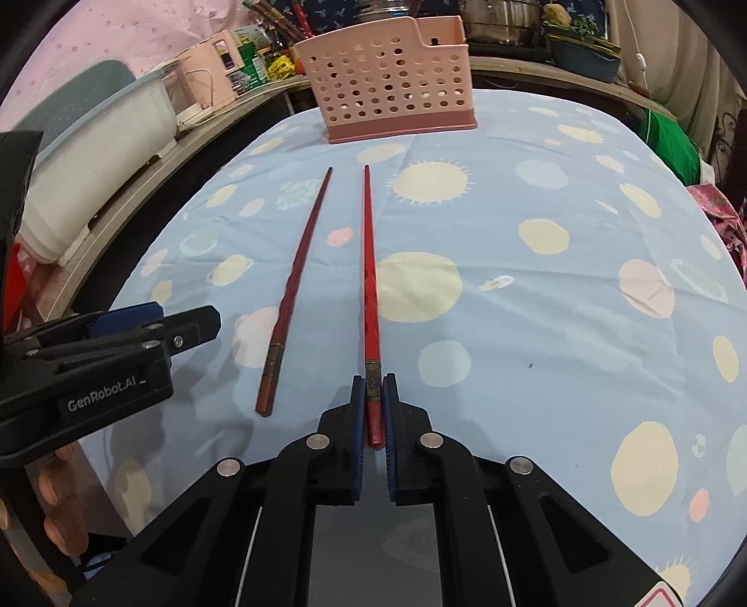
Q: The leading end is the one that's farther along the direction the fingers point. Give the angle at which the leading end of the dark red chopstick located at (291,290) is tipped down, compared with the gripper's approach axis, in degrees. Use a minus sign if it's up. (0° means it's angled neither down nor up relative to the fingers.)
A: -41
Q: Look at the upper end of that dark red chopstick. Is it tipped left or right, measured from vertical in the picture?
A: Right.
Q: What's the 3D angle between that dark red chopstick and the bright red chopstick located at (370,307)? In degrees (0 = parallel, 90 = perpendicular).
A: 5 degrees.
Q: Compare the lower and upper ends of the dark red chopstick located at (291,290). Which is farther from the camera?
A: Upper.
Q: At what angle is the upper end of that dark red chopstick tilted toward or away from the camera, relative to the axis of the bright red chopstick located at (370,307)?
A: Toward by 3 degrees.
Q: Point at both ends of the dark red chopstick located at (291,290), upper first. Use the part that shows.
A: (331,167) and (263,416)
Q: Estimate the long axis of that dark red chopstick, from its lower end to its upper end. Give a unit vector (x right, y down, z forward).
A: [0.05, -0.81, 0.59]
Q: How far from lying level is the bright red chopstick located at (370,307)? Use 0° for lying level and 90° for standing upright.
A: 1 degree.
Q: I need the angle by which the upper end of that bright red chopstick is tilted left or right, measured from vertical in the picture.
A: Left by 2 degrees.
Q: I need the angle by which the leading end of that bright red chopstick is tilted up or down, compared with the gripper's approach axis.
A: Up by 39 degrees.
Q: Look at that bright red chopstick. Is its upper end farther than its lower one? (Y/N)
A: Y
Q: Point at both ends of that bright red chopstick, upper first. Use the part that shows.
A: (366,165) and (375,449)
